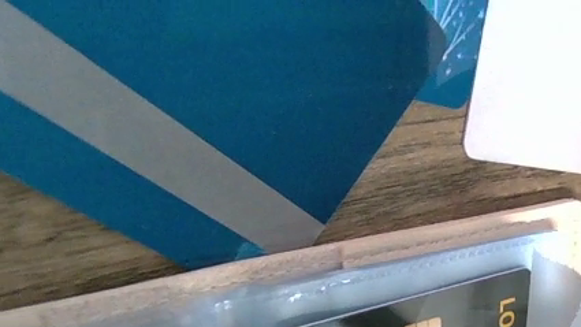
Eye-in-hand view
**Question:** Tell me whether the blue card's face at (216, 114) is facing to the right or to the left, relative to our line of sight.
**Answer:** Right

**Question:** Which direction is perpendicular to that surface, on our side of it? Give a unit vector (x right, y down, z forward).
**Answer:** (0.30, 0.17, -0.94)

